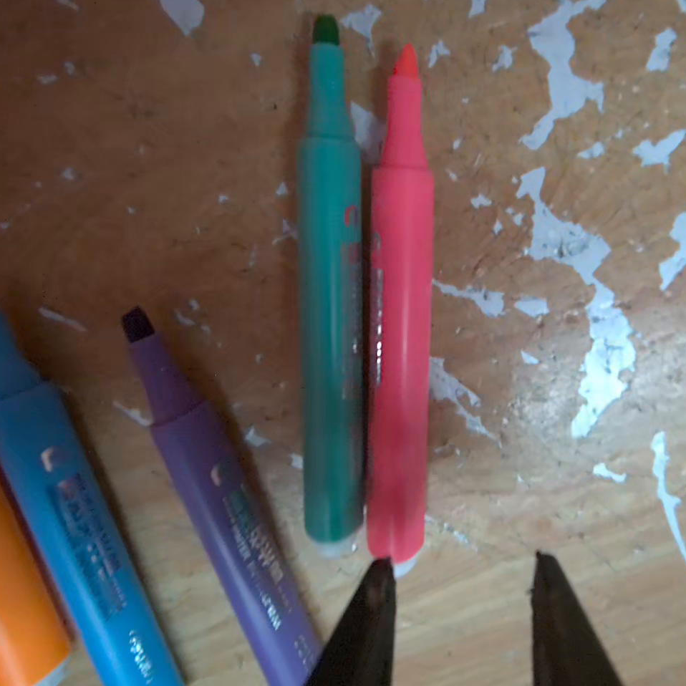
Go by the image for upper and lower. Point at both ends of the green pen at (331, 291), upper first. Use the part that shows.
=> (328, 15) and (336, 556)
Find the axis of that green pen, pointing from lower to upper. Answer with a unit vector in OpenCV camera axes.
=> x=-0.02, y=-0.97, z=-0.23
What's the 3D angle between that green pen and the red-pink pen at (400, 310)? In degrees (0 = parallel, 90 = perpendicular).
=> 1°.
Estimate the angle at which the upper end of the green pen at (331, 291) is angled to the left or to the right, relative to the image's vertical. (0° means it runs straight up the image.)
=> 1° to the left.
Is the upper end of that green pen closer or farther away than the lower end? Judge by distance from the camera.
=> Closer.
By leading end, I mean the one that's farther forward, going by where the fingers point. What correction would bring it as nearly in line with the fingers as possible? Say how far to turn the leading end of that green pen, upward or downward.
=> Turn it 73° downward.
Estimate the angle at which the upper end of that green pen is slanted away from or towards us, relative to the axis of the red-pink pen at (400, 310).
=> 0°.
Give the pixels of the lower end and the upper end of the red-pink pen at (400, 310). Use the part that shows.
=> (395, 575) and (405, 45)
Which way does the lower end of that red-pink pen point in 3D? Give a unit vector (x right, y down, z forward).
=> x=0.01, y=0.97, z=0.22
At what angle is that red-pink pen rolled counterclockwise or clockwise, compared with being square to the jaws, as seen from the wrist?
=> 2° clockwise.
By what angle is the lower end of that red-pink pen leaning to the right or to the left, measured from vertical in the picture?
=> 1° to the left.
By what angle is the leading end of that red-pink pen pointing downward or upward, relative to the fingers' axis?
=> 72° upward.
